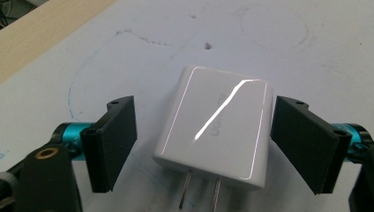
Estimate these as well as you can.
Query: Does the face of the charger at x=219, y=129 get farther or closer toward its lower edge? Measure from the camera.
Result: closer
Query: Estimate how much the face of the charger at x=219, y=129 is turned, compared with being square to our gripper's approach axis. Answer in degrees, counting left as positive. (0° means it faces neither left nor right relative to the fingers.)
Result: 2
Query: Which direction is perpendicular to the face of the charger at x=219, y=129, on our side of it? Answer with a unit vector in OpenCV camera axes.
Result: (-0.03, -0.45, -0.89)
